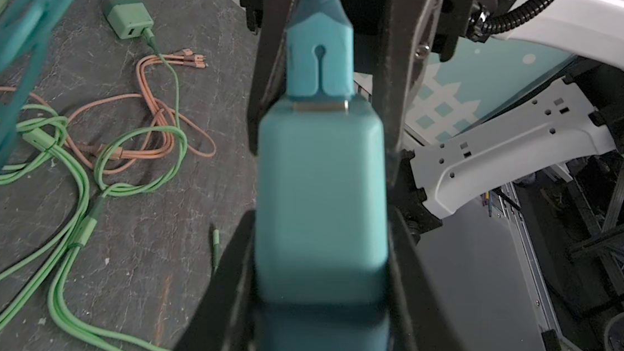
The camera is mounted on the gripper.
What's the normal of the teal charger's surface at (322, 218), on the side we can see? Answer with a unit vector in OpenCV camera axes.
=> x=-0.03, y=0.18, z=-0.98
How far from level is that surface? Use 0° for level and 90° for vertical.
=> 56°
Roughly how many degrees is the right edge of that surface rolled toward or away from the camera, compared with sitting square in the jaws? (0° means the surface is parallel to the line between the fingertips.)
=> 1° toward the camera
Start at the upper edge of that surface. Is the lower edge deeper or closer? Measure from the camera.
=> Deeper
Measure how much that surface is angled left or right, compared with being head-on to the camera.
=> 0°
